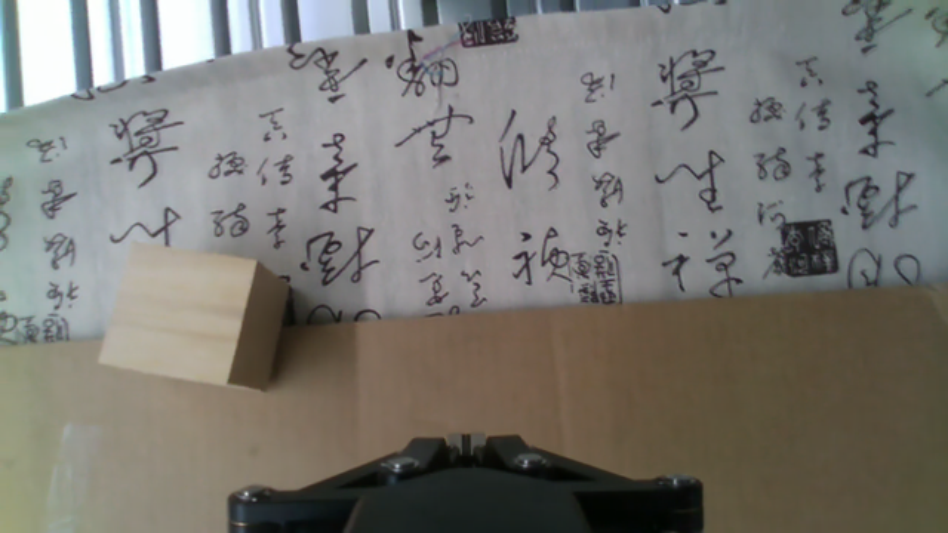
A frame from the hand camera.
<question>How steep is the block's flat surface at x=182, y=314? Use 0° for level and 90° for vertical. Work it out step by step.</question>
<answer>Normal (right, down, forward): x=0.01, y=-0.20, z=-0.98
Up: x=0.01, y=-0.09, z=-1.00
Result: 7 degrees</answer>
